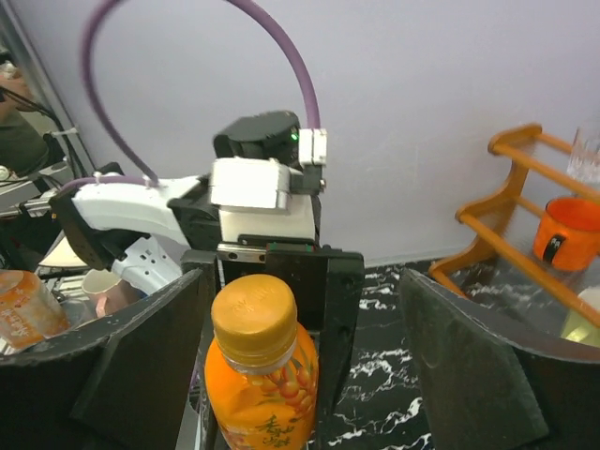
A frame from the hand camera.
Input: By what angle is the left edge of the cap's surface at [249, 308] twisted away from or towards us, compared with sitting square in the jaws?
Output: 2° away from us
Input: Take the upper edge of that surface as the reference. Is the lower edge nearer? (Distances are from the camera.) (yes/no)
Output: yes
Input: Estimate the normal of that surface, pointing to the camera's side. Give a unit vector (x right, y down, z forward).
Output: x=-0.05, y=-0.77, z=-0.64
